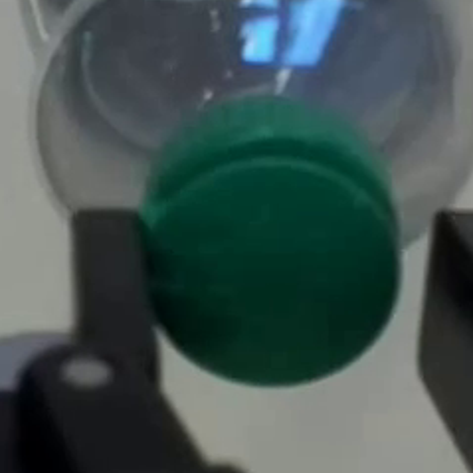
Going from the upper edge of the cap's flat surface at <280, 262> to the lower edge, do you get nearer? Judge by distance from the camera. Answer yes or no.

No

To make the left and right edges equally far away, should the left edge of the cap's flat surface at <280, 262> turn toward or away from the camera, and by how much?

Turn it away from the camera by 6°

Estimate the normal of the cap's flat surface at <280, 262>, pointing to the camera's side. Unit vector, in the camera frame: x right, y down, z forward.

(0.07, 0.46, -0.88)

